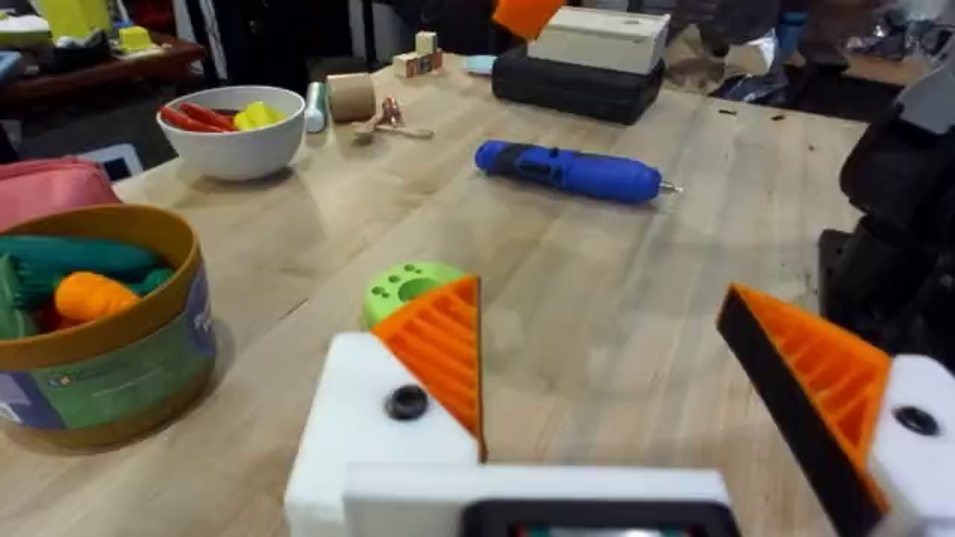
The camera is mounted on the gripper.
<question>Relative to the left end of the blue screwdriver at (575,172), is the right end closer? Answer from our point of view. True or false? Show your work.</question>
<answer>Ends: right (680,192); left (476,153)
Axis, left to right (right, down, forward): (0.91, 0.25, -0.33)
Result: True</answer>
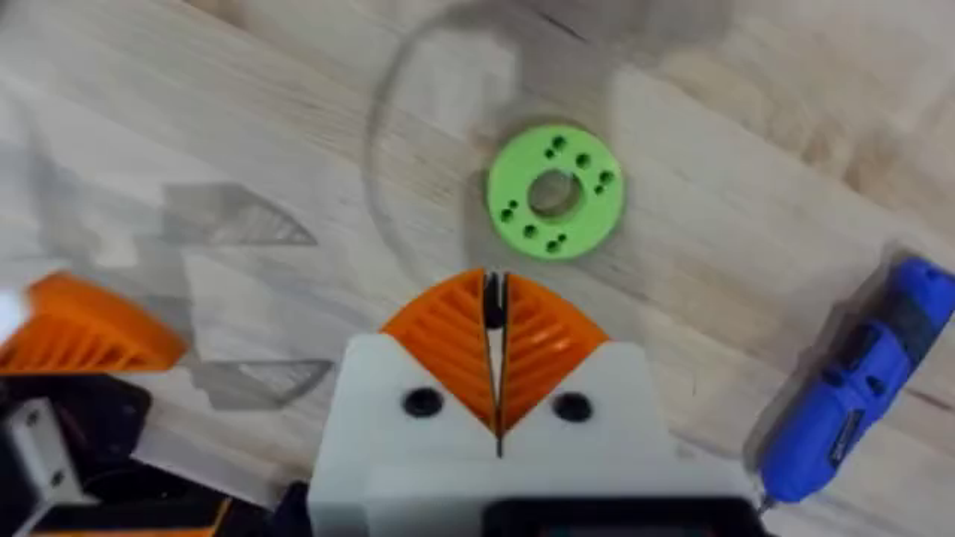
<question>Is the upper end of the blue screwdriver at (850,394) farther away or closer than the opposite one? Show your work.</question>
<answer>Ends: upper (948,270); lower (759,509)
Axis, lower to upper (right, down, forward): (0.44, -0.85, -0.29)
Result: Closer</answer>
